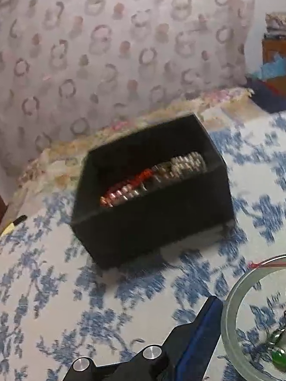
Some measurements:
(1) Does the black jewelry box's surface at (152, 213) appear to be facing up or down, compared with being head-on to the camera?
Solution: down
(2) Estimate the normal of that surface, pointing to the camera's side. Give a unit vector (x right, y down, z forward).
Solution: (0.08, 0.55, -0.83)
